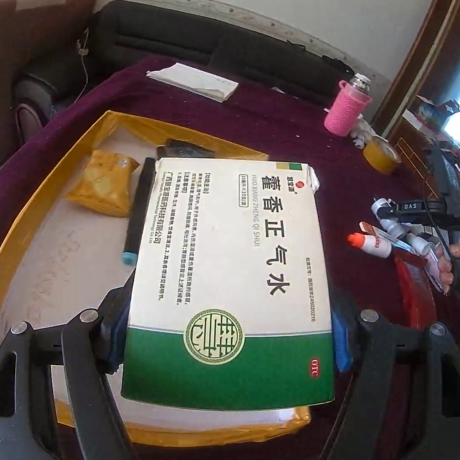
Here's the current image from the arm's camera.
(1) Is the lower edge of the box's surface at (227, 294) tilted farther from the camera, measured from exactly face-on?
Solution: no
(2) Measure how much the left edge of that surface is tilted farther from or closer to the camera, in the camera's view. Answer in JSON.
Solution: {"direction": "closer", "degrees": 1}
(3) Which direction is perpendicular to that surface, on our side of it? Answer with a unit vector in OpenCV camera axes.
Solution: (0.02, -0.45, -0.89)
